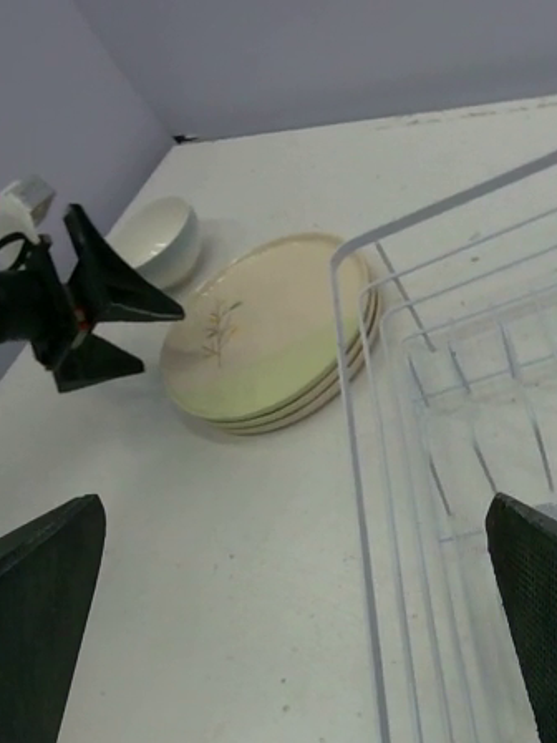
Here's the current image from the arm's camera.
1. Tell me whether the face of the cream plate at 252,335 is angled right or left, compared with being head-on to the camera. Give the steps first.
Normal (right, down, forward): (-0.48, -0.58, -0.66)
Result: Left
